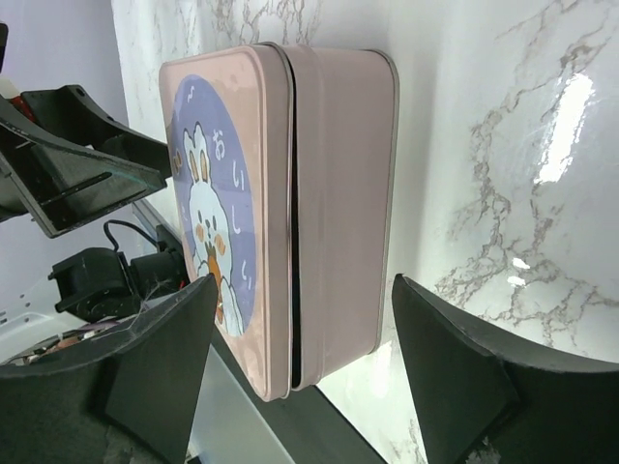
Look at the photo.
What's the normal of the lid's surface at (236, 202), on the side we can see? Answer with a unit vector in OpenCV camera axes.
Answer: (-0.85, 0.18, -0.50)
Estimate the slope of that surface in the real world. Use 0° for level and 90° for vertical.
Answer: 4°
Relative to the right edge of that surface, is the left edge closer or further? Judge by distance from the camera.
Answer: further
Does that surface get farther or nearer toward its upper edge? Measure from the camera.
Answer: nearer
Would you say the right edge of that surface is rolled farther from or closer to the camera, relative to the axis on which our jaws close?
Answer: closer
